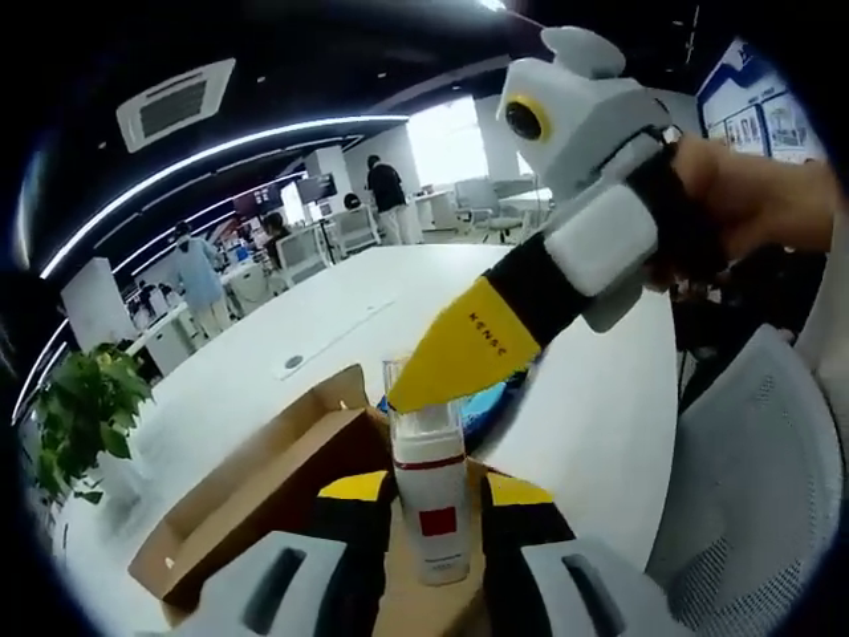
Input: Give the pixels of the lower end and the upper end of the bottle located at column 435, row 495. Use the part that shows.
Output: column 448, row 583 and column 423, row 404
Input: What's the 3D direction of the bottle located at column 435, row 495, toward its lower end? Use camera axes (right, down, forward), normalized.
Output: x=0.10, y=0.99, z=-0.05
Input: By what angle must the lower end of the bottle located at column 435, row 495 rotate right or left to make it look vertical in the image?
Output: turn it left by 8°
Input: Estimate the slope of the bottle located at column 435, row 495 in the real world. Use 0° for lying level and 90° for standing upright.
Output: 59°
